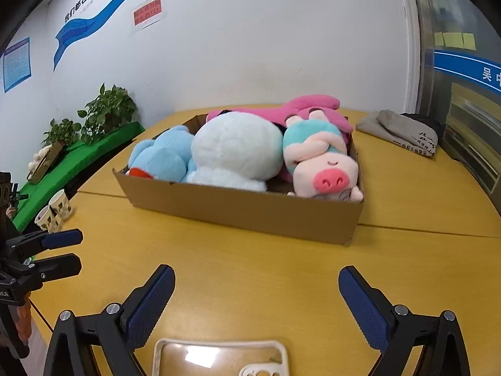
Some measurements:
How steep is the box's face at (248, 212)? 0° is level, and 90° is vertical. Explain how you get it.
Normal (right, down, forward): [-0.31, 0.62, -0.72]
Up: [-0.11, -0.80, -0.59]
Result: 88°
